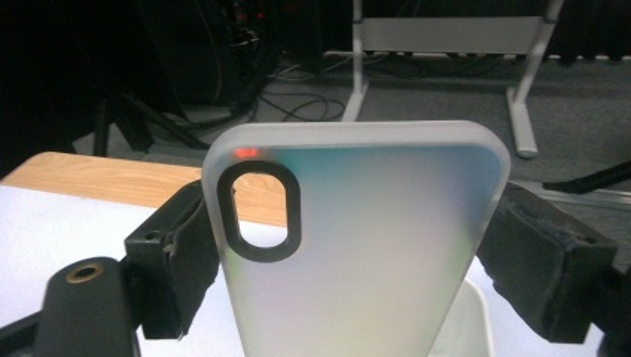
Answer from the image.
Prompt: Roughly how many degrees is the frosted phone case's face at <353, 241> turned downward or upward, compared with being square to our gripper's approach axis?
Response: down by 14°

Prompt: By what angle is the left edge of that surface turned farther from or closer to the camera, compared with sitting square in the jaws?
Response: closer by 2°

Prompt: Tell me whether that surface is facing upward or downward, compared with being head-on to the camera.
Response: down

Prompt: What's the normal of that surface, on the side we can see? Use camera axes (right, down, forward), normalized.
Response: x=0.05, y=0.52, z=-0.86

